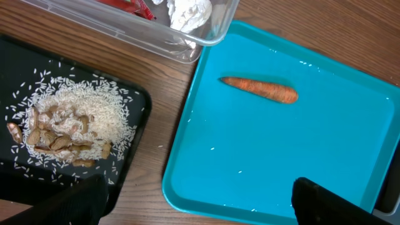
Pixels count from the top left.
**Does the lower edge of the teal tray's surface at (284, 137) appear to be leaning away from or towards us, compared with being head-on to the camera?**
Away.

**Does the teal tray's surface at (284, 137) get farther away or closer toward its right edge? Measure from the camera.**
Farther away.

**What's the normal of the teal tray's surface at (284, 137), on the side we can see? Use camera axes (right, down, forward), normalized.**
x=0.20, y=0.13, z=-0.97

